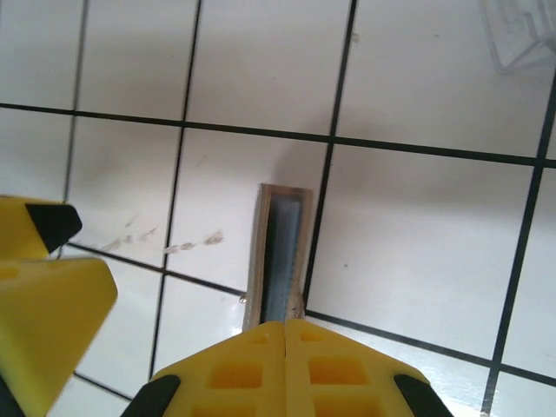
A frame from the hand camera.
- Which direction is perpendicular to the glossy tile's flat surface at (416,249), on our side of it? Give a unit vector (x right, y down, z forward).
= (-0.34, 0.02, -0.94)
